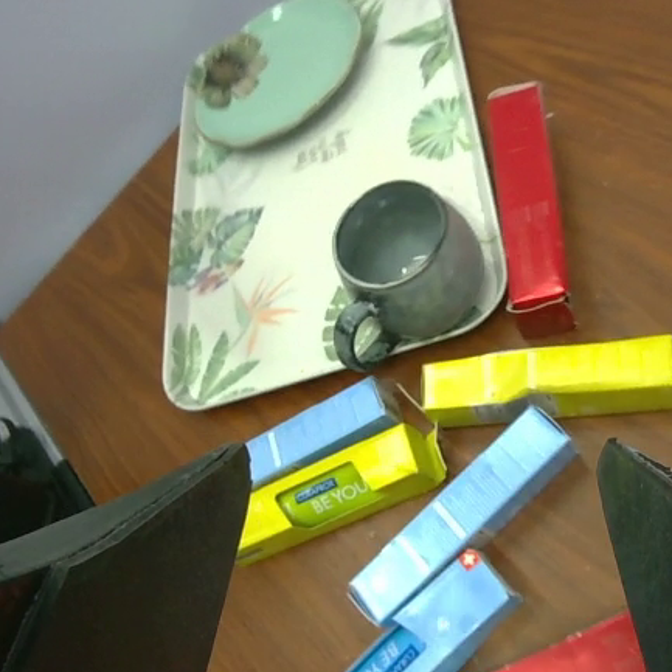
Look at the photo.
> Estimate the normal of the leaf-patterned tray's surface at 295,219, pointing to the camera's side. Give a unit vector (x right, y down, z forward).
(-0.48, -0.41, -0.78)
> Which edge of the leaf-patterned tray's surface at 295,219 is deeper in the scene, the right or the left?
left
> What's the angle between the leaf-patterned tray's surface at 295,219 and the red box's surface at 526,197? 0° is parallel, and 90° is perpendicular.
2 deg
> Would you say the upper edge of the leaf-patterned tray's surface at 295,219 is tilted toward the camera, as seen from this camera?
no
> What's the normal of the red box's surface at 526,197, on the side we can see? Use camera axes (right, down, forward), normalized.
(-0.49, -0.43, -0.76)
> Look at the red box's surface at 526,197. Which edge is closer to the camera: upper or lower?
lower
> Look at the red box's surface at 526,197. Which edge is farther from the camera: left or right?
left
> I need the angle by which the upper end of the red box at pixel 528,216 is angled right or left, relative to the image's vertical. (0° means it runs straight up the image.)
8 deg left
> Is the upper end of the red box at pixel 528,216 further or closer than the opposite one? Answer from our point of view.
further
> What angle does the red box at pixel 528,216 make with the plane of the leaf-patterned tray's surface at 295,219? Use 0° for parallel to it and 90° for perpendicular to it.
1 deg
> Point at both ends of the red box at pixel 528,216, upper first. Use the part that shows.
509,86 and 545,336
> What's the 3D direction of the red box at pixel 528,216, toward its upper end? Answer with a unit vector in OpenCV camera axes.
(0.02, -0.88, 0.48)
